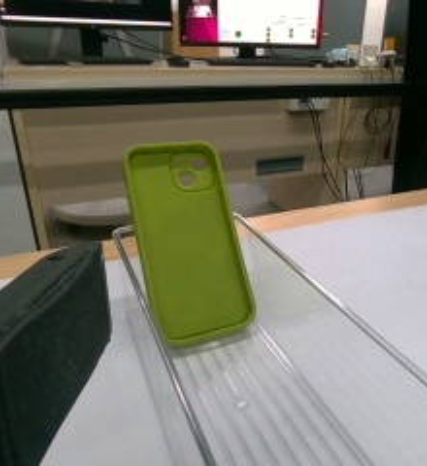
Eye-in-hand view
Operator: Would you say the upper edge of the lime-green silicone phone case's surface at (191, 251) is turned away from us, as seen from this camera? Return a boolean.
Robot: true
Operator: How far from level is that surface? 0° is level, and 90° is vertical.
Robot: 51 degrees
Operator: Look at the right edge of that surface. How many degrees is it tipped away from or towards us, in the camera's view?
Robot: away by 10 degrees
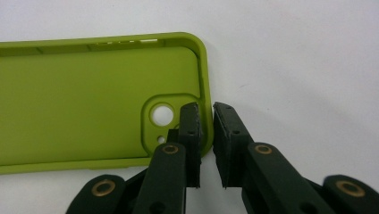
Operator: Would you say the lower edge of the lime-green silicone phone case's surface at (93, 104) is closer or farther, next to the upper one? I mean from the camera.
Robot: closer
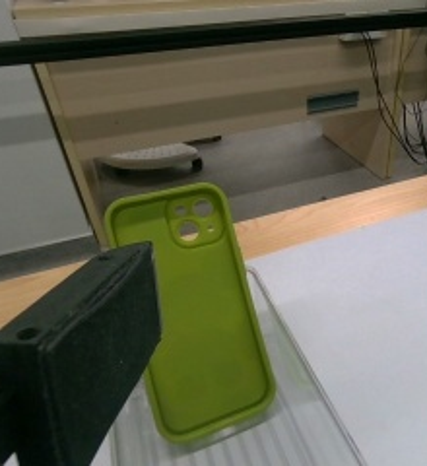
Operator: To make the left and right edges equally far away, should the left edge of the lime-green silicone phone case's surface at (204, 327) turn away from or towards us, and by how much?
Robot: turn it away from us by 3 degrees
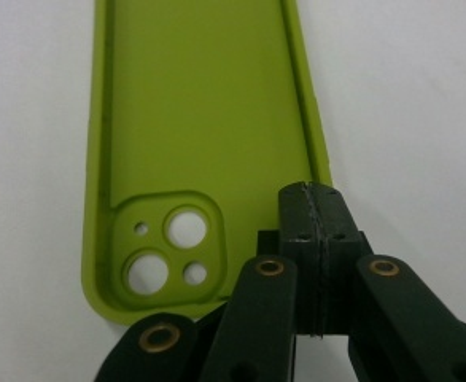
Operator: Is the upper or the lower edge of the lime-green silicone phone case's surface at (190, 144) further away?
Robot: upper
